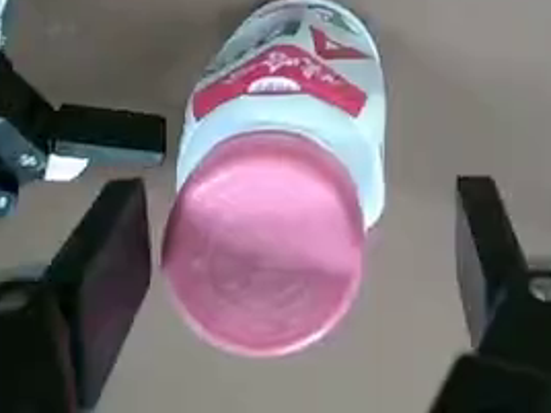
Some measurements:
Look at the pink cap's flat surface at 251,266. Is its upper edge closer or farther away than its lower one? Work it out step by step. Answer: Normal (right, down, forward): x=-0.09, y=0.25, z=-0.96
Result: Closer.
